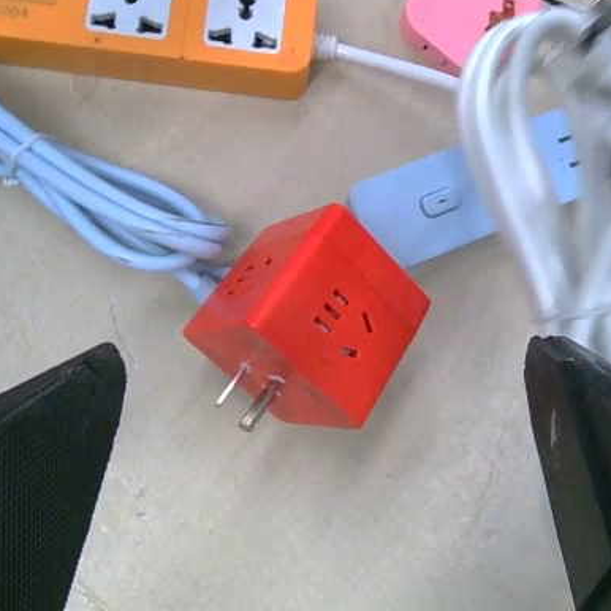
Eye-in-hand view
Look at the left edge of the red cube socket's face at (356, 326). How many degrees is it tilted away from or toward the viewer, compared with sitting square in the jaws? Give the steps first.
Normal (right, down, forward): (0.49, -0.07, -0.87)
Line between the fingertips: (1.00, 0.01, -0.08)
Result: Toward the viewer by 34°.
